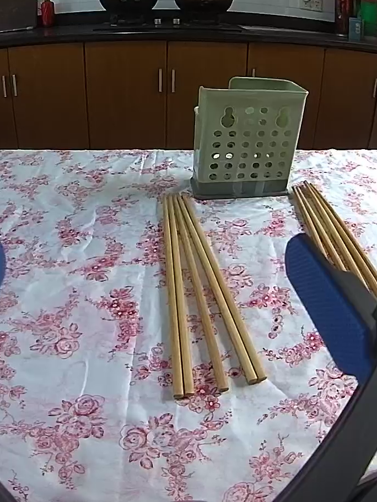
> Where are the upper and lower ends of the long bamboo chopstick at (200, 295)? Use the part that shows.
(175, 197) and (223, 391)
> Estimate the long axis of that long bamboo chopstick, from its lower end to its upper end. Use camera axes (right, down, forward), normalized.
(-0.16, -0.65, 0.74)
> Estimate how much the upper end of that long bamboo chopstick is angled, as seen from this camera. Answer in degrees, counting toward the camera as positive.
-45
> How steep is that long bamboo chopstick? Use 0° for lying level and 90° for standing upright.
0°.
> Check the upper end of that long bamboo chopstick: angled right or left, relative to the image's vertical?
Left.
